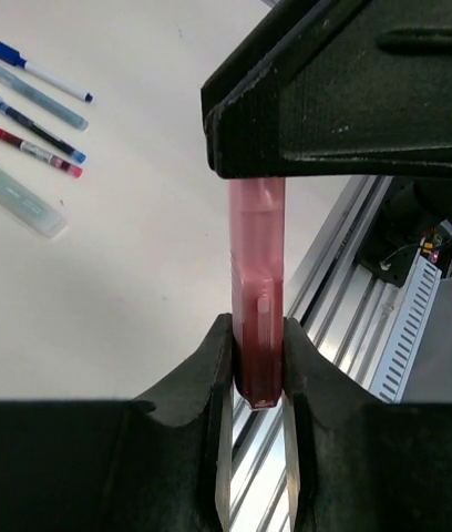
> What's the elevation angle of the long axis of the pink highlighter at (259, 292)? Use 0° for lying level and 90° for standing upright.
47 degrees.
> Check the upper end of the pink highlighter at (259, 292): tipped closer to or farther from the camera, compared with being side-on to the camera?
Closer to the camera.
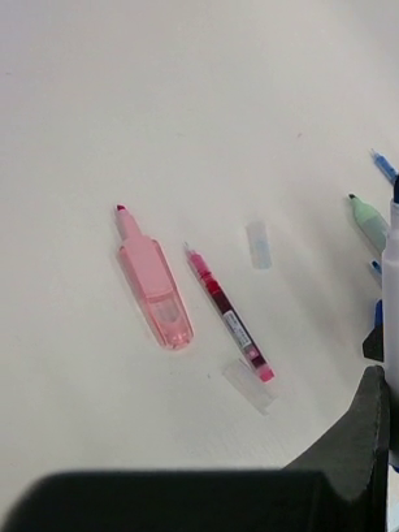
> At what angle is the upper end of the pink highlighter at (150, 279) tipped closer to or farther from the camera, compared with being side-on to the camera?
Farther from the camera by 25 degrees.
